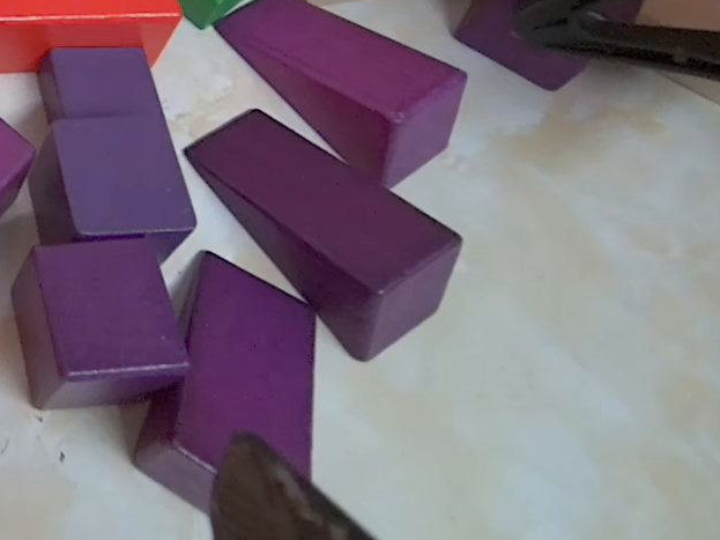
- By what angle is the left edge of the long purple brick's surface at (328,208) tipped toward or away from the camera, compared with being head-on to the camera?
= Toward by 7°.
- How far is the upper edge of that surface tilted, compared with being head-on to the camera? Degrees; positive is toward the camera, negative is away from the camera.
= -37
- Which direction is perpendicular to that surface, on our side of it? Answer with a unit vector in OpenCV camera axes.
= x=0.12, y=-0.56, z=-0.82
